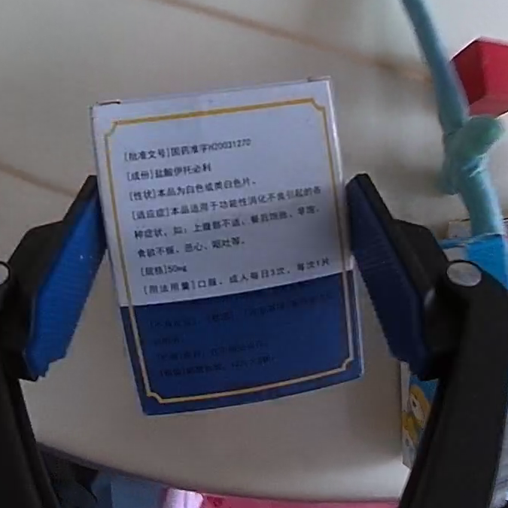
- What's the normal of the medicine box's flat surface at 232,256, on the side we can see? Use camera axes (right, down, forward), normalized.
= x=0.17, y=0.20, z=-0.96
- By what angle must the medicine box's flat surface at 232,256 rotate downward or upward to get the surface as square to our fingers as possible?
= Turn it 26 deg downward.
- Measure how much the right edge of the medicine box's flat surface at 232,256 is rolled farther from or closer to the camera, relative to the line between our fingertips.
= 6 deg farther from the camera.
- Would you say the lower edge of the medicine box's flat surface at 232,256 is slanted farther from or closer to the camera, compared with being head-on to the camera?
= Farther from the camera.
